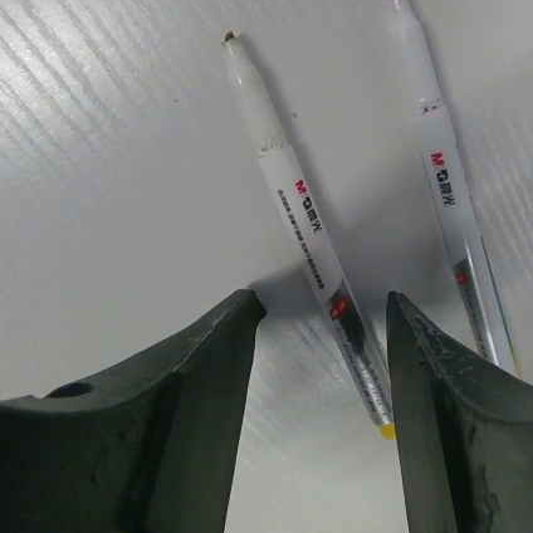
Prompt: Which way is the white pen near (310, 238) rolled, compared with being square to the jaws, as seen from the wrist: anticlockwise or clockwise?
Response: anticlockwise

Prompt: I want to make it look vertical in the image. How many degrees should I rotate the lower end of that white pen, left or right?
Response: turn it left by 23°

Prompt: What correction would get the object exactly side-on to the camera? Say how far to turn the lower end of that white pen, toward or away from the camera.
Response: turn it toward the camera by 20°

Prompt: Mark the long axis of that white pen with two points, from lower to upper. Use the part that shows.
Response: (395, 437) and (224, 34)

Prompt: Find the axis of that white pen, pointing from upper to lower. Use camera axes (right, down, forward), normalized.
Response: x=0.40, y=0.87, z=0.30

